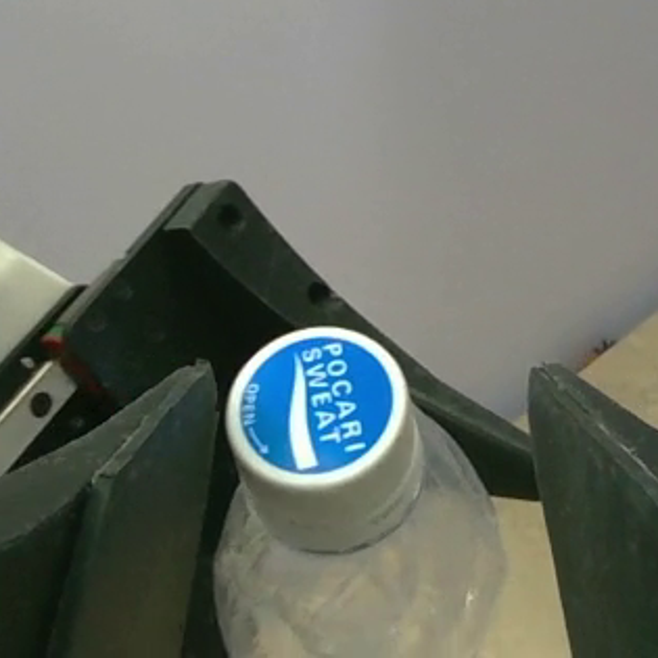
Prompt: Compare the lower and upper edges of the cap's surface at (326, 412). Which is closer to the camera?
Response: The lower edge.

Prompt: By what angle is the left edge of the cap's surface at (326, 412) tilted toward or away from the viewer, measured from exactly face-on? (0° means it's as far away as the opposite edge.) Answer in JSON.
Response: {"direction": "away", "degrees": 12}

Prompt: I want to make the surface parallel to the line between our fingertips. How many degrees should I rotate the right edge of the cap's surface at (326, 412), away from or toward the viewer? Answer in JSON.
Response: {"turn": "away", "degrees": 8}

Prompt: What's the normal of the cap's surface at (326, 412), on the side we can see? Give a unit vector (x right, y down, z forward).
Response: (-0.18, -0.57, -0.80)

